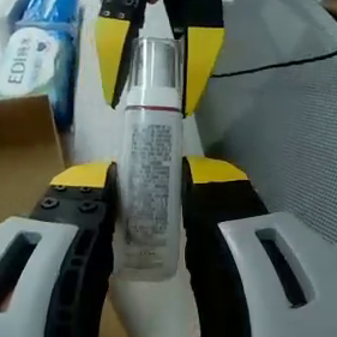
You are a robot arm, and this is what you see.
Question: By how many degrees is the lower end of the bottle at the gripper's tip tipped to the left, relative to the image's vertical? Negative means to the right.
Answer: 2

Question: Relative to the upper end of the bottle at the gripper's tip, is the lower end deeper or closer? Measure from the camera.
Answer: Closer

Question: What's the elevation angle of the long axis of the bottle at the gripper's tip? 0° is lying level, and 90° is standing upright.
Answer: 12°

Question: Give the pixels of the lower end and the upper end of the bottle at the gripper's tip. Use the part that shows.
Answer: column 146, row 280 and column 154, row 38

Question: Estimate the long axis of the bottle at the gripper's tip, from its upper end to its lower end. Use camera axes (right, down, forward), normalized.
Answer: x=0.00, y=0.99, z=-0.16

